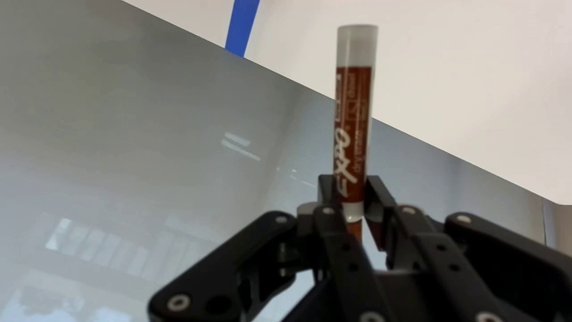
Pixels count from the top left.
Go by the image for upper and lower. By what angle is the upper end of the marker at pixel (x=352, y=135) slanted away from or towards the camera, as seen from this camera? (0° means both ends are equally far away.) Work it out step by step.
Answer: Ends: upper (x=356, y=24); lower (x=349, y=240)
Axis, lower to upper (right, down, forward): (-0.03, -0.96, -0.28)
Result: 13 degrees towards.
